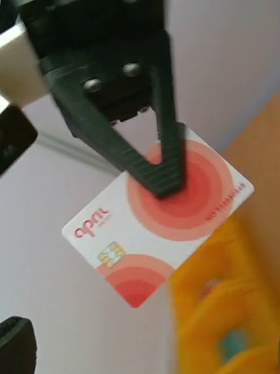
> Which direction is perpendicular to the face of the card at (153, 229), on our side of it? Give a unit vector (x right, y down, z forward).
[-0.01, -0.25, -0.97]
